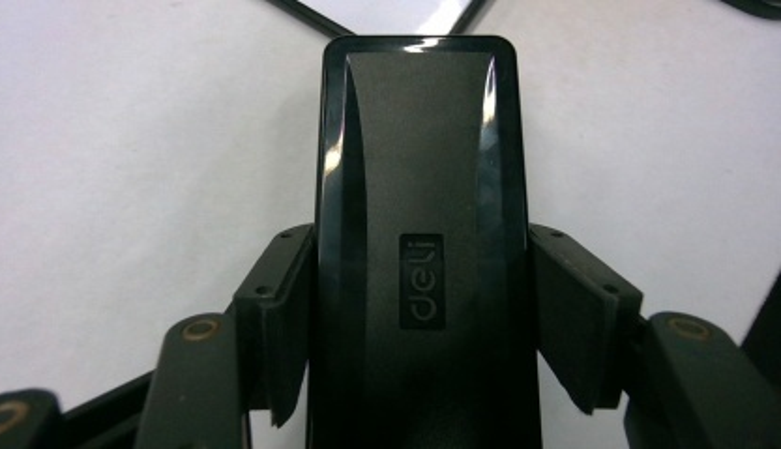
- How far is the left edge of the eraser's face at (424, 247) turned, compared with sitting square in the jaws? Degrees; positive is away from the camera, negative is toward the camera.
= 2
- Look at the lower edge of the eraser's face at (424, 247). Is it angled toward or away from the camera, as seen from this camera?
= Toward the camera.
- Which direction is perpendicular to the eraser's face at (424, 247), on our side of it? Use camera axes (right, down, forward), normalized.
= [-0.02, -0.20, -0.98]
